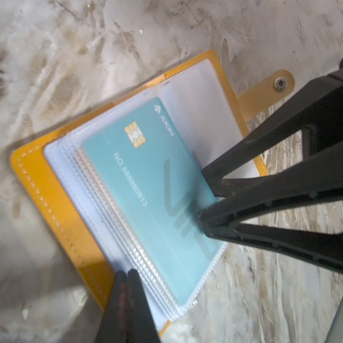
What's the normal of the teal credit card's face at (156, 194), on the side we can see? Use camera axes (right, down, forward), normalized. (0.66, -0.16, -0.73)
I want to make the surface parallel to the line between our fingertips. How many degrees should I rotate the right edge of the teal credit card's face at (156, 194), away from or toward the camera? turn it toward the camera by 29 degrees
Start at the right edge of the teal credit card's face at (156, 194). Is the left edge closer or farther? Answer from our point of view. closer
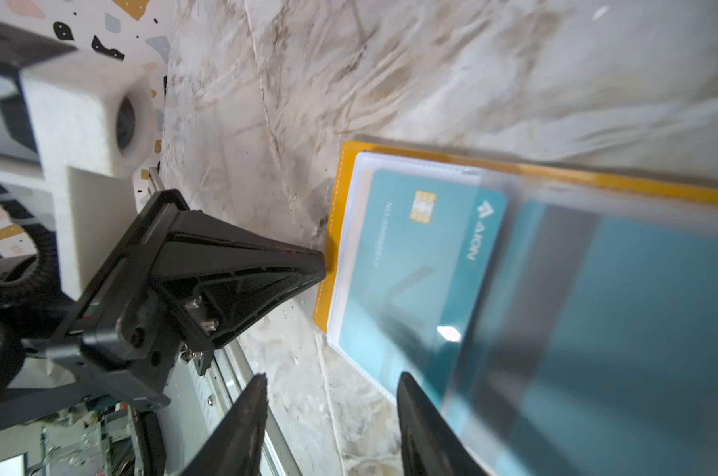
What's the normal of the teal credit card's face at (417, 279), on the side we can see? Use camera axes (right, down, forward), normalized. (-0.63, 0.05, -0.77)
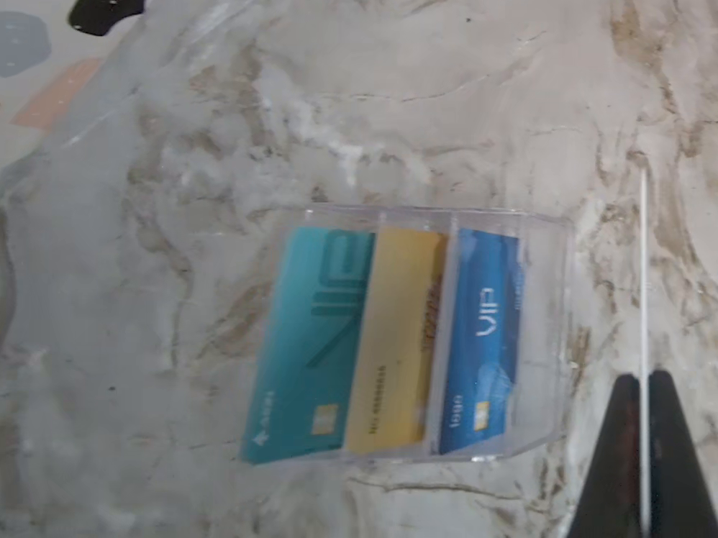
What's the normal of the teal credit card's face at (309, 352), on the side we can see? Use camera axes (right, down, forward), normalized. (0.20, -0.04, -0.98)
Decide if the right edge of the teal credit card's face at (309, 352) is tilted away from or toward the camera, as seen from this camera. away
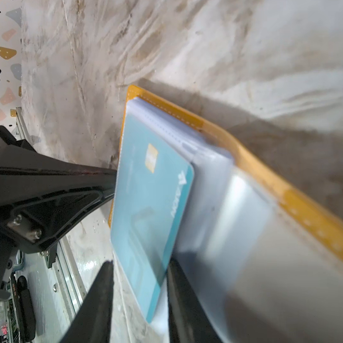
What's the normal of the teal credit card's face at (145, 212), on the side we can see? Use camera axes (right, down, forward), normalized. (-0.77, 0.10, -0.63)
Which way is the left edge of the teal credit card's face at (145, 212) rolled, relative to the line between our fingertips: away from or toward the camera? away
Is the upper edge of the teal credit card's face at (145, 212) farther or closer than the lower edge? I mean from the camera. closer
